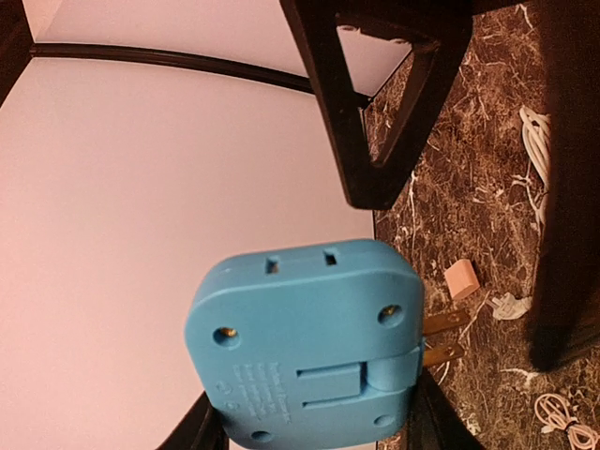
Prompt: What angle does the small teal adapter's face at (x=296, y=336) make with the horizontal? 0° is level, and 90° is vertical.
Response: 80°

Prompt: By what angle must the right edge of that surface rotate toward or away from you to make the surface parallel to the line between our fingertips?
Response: Turn it 3° toward me

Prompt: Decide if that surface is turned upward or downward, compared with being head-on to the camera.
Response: Down

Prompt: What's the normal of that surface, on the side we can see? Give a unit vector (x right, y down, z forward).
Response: x=0.06, y=0.33, z=-0.94

